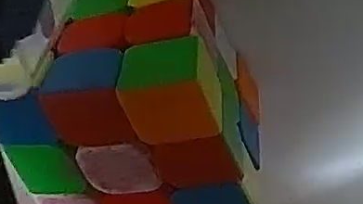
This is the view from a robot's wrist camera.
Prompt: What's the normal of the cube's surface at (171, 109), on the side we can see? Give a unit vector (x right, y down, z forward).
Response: [-0.04, 0.62, -0.78]

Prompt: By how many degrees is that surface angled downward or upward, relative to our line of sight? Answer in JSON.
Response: {"direction": "down", "degrees": 39}

